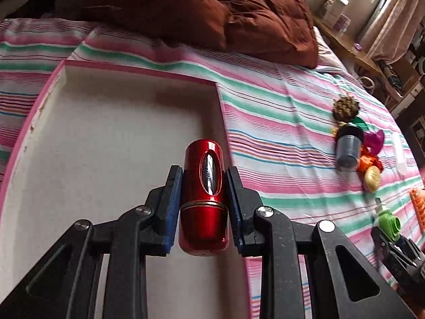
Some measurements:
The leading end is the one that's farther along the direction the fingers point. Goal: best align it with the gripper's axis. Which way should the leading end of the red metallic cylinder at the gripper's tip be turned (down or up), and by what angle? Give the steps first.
Ends: upper x=204, y=138; lower x=202, y=255
Axis, lower to upper (right, down, forward): (-0.01, -0.81, 0.59)
Fingers: (-0.06, -0.45, 0.89)
Result: Turn it down by 27 degrees.
